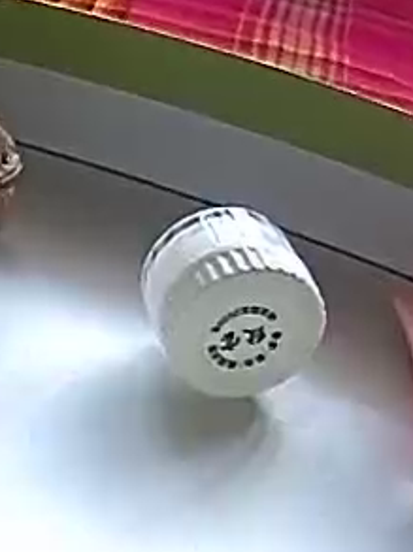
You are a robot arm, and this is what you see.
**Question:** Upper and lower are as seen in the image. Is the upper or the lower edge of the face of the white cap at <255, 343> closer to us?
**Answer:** upper

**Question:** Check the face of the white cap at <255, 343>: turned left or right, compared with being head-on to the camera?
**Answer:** right

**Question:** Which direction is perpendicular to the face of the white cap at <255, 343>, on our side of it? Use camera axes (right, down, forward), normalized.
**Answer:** x=0.27, y=0.55, z=-0.79

